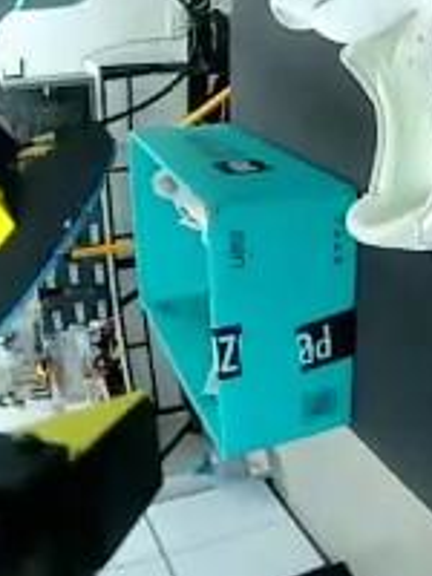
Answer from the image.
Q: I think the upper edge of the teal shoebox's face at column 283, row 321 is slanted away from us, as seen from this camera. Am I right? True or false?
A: false
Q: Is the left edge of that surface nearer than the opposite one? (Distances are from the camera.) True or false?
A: true
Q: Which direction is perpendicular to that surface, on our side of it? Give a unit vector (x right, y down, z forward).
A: [0.33, 0.38, -0.87]
